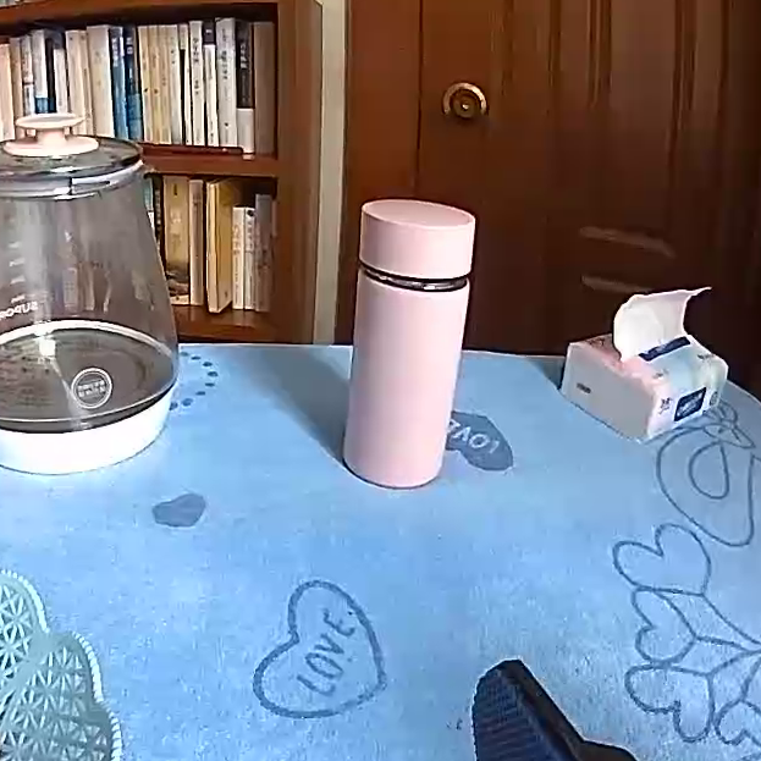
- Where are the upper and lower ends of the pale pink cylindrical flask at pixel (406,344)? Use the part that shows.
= (421,201) and (385,486)
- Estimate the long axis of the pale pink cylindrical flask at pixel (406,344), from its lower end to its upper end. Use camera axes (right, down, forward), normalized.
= [0.12, -0.90, -0.42]
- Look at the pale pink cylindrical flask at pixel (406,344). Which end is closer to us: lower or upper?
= upper
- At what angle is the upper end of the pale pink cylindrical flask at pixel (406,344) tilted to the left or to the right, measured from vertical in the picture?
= 7° right
